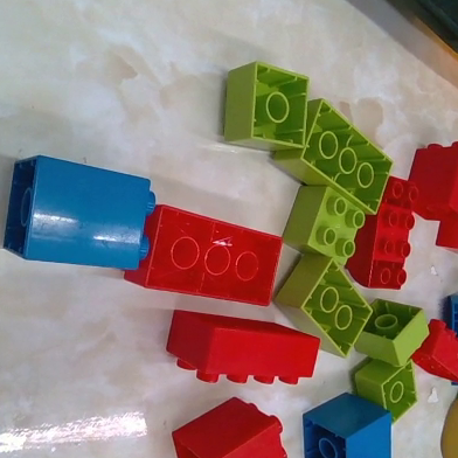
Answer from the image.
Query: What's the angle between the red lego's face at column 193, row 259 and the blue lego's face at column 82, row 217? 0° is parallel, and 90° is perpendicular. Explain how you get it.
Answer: Normal (right, down, forward): (0.60, 0.16, -0.78)
Other normal: (0.60, 0.05, -0.80)
Result: 6 deg
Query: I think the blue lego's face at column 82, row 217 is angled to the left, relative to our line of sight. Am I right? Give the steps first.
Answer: Normal (right, down, forward): (0.60, 0.05, -0.80)
Result: No
